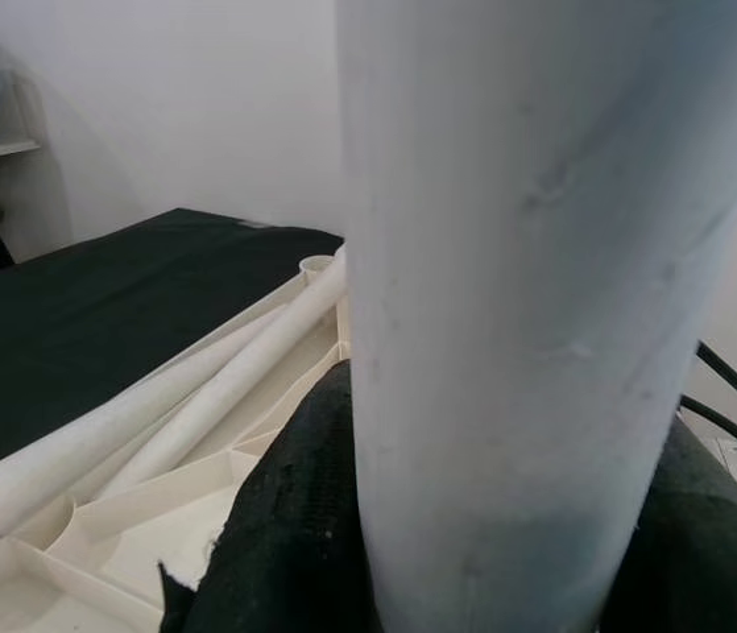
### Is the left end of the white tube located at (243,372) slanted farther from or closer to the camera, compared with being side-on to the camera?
Closer to the camera.

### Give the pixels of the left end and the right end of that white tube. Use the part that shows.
(110,504) and (355,262)

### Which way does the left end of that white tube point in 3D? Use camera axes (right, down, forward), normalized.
[-0.45, 0.54, -0.72]

